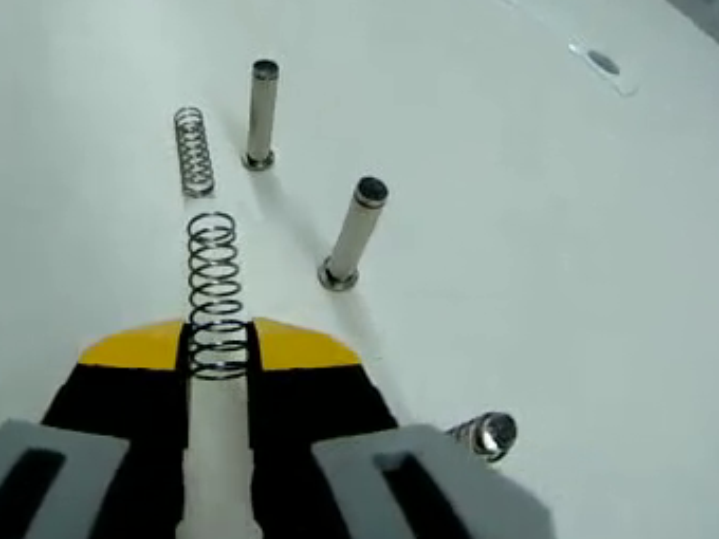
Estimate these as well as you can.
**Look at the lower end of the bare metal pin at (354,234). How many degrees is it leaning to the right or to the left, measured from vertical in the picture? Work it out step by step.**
Ends: lower (331,289); upper (376,179)
Result: to the left by 23°

